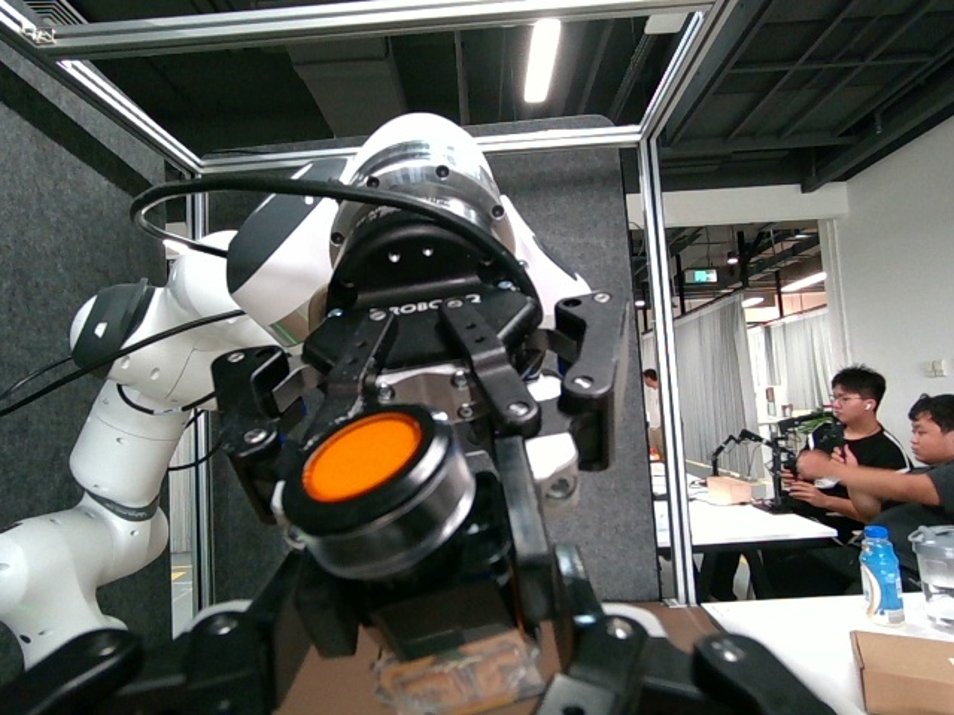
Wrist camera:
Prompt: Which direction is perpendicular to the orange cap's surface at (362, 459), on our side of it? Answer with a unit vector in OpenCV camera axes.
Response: x=-0.31, y=-0.81, z=-0.50

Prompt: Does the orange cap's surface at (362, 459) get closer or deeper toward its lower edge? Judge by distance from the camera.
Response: closer

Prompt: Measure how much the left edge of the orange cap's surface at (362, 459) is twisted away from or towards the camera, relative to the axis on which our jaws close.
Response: away by 17 degrees

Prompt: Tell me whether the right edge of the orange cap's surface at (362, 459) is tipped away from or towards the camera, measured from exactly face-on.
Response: towards

